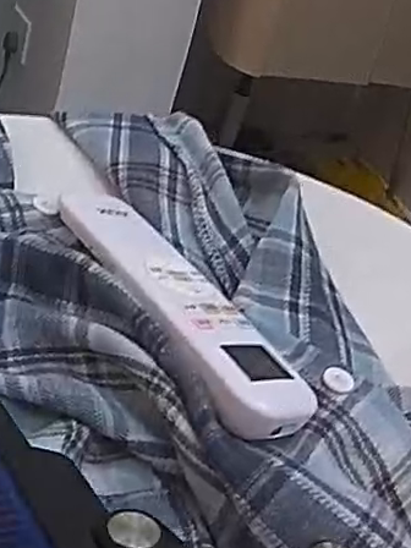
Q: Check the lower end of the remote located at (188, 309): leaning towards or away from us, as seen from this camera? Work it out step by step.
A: Ends: lower (292, 436); upper (74, 187)
Axis, upper to lower (right, down, forward): x=0.57, y=0.53, z=-0.63
Result: Towards us.
